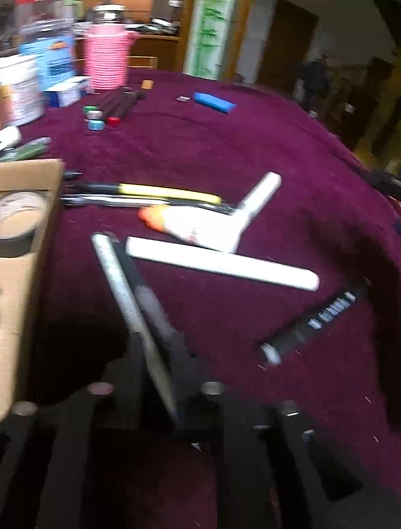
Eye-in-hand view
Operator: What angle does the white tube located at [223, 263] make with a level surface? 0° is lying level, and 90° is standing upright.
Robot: 1 deg
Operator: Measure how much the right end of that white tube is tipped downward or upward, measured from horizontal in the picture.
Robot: 11 deg downward
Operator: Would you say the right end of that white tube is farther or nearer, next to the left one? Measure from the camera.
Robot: Farther
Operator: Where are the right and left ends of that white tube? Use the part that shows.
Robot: [319, 283] and [125, 246]
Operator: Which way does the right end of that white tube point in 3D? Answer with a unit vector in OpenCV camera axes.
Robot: x=0.97, y=0.17, z=0.16
